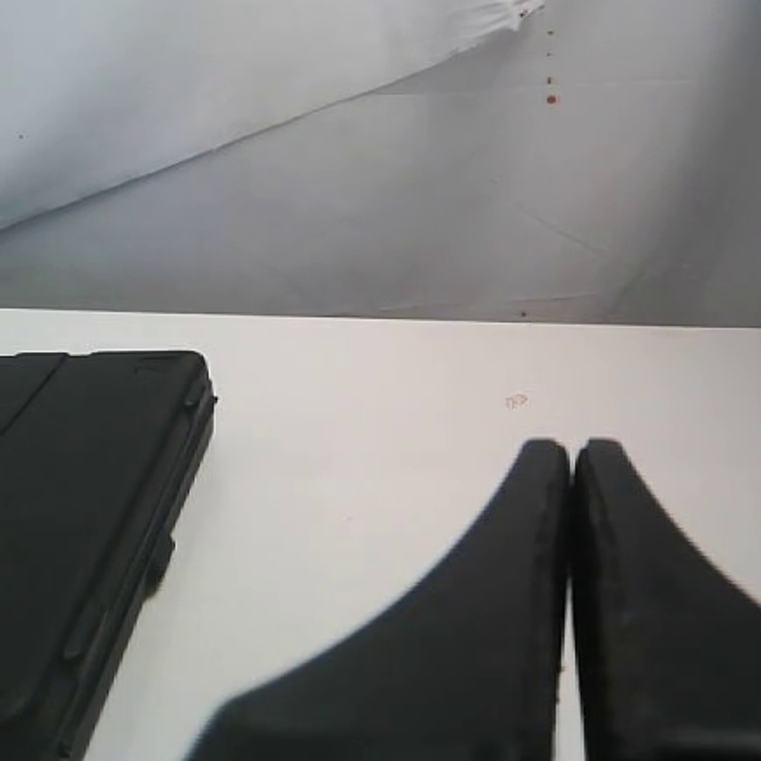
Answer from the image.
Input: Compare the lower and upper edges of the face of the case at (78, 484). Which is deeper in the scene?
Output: Upper
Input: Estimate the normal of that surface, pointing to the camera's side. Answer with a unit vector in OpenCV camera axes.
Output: (0.01, -0.88, -0.47)
